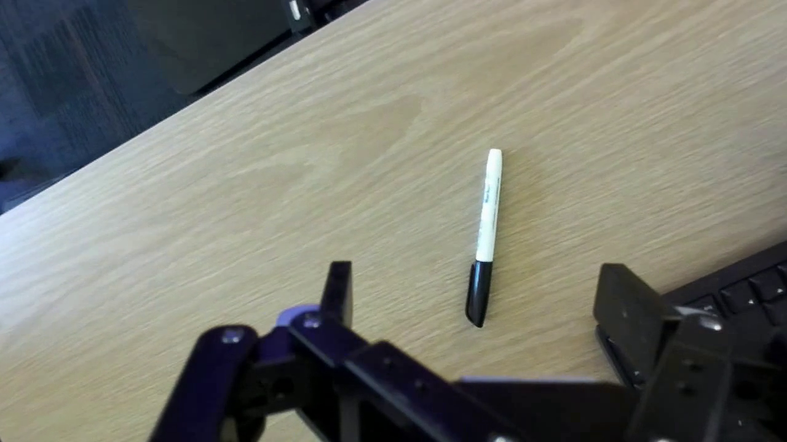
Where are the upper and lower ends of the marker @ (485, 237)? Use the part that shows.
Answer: (496, 149) and (475, 326)
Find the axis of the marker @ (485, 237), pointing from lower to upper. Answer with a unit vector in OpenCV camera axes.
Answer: [0.10, -0.99, -0.09]
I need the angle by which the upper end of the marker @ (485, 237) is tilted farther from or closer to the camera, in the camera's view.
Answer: closer by 6 degrees
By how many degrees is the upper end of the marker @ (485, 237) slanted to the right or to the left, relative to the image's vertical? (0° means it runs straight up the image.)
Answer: right by 7 degrees
